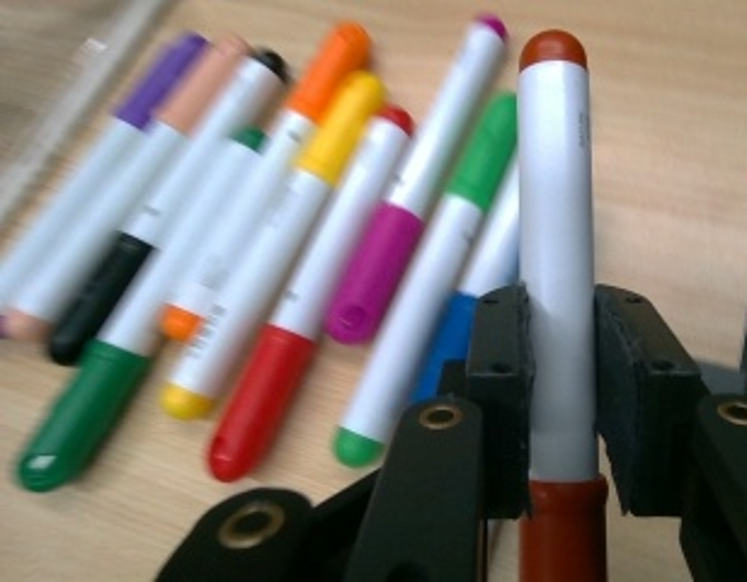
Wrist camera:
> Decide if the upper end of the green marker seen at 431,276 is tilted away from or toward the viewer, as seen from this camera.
Away
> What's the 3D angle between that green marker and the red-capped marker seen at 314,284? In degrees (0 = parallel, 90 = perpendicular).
2 deg
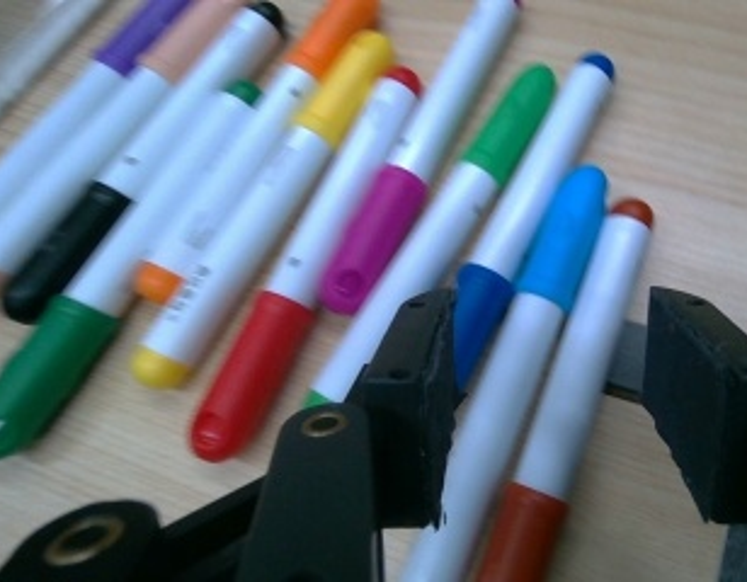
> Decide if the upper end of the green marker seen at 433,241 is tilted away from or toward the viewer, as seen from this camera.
Away
